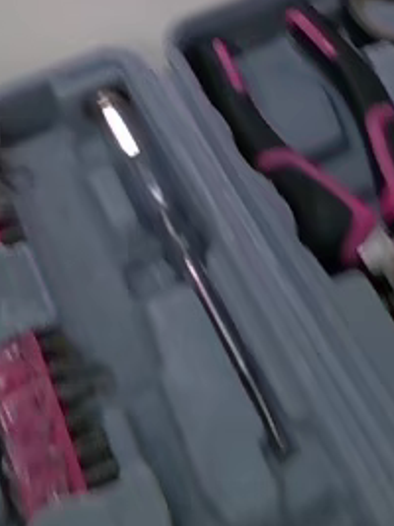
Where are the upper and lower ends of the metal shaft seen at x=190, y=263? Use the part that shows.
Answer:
x=101, y=91 and x=289, y=452
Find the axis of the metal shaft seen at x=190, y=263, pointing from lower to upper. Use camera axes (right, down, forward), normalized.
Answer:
[-0.43, -0.79, 0.44]
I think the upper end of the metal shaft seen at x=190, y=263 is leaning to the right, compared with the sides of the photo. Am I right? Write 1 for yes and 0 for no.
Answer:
0
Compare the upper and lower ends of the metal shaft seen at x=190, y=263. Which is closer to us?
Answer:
Lower.
